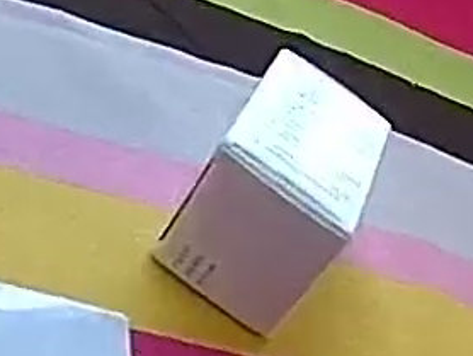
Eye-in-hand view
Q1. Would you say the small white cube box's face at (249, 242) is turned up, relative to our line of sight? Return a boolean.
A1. False

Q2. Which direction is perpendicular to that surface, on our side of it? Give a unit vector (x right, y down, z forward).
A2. x=-0.25, y=0.46, z=-0.85

